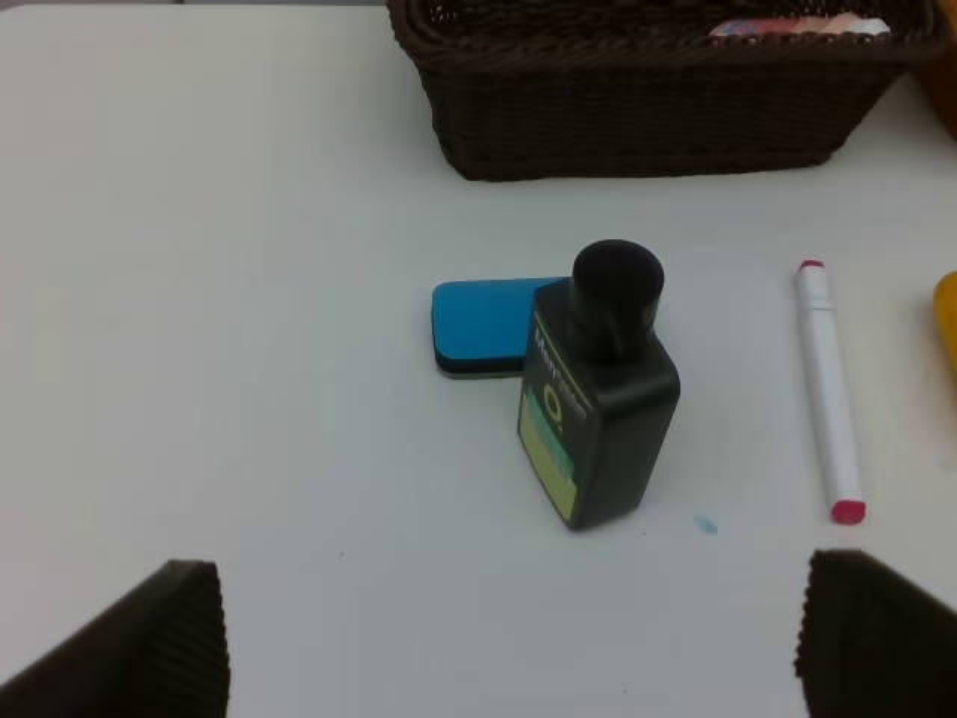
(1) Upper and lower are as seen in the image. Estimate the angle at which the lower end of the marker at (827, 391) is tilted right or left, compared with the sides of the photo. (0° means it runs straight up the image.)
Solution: right by 9 degrees
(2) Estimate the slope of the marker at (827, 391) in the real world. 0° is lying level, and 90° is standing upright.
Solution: 1 degree
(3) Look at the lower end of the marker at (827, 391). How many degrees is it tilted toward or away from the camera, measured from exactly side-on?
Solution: toward by 35 degrees
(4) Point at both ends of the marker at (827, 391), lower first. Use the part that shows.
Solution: (849, 524) and (807, 260)
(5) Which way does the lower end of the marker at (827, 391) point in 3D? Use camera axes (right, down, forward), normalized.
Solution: [-0.10, 0.79, -0.60]
